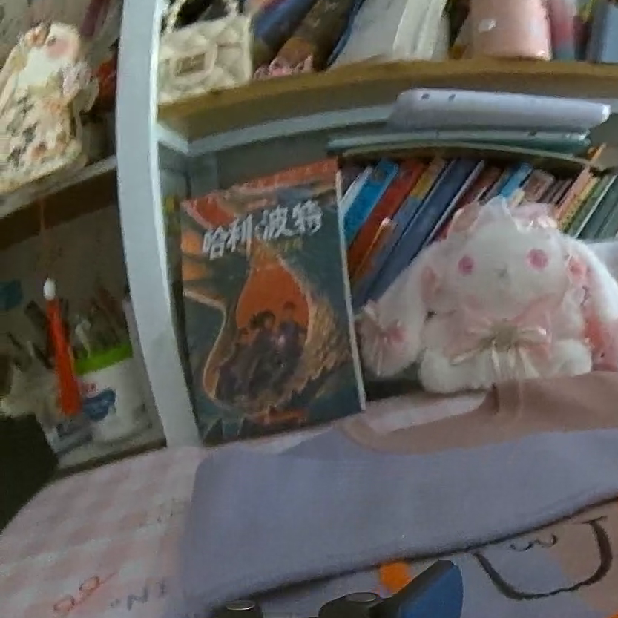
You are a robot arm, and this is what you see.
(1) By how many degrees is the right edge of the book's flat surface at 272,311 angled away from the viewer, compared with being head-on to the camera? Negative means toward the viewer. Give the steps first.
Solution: Normal (right, down, forward): [-0.32, -0.10, -0.94]
Result: -22
